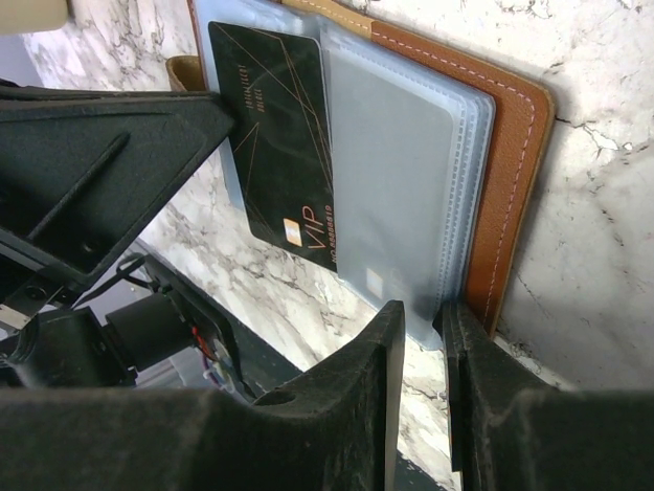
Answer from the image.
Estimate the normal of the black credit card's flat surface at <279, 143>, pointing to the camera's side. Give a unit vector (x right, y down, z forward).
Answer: [-0.72, 0.42, -0.55]
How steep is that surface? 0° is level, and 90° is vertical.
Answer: 8°
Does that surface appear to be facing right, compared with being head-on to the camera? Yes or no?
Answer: no
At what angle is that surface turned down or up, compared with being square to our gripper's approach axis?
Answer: 18° up
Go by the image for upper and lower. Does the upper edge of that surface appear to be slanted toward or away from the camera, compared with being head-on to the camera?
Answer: toward the camera
